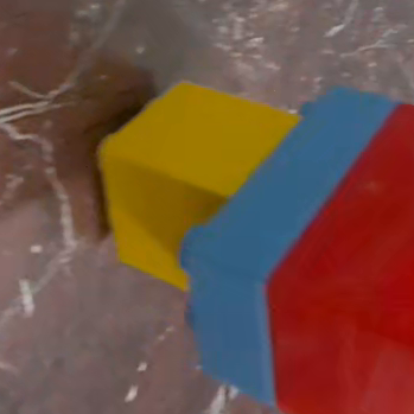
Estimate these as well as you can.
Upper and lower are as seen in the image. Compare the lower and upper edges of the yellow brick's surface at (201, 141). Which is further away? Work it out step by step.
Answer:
Normal (right, down, forward): (-0.09, -0.75, -0.65)
Result: the upper edge
